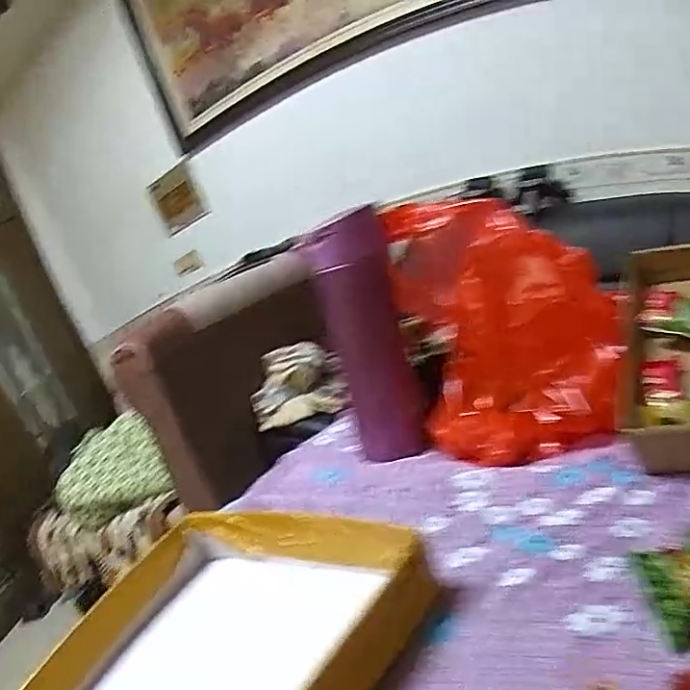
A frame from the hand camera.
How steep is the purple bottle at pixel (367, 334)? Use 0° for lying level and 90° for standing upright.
82 deg

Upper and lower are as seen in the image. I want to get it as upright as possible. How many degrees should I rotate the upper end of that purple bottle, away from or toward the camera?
turn it 6 deg toward the camera

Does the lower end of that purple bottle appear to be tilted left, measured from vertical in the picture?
no

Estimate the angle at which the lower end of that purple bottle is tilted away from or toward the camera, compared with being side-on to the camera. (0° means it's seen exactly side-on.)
6 deg away from the camera

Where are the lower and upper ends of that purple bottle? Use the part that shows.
(399, 458) and (336, 213)

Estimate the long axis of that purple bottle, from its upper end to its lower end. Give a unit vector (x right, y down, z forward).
x=0.26, y=0.96, z=0.11

